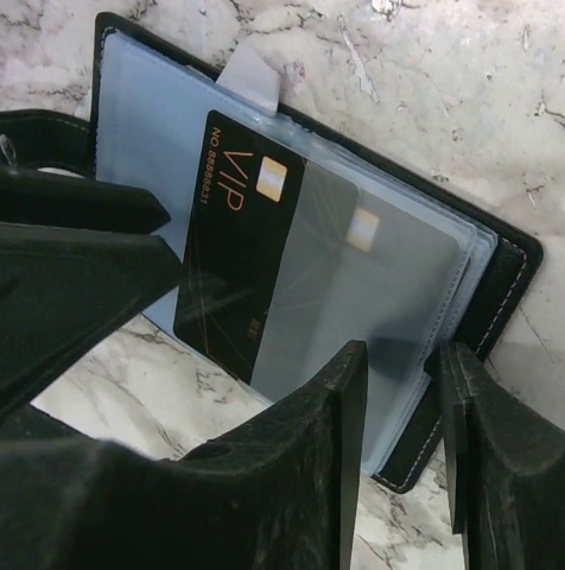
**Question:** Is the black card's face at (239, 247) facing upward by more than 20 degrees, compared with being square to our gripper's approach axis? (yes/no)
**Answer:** yes

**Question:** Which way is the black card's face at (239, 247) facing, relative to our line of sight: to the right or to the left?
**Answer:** left

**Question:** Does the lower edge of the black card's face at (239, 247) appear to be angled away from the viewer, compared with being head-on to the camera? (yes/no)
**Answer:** yes

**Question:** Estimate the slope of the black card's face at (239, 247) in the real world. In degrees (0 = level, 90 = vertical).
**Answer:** 2 degrees

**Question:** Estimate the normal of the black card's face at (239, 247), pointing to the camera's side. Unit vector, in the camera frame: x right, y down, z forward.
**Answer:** (-0.60, 0.29, -0.74)

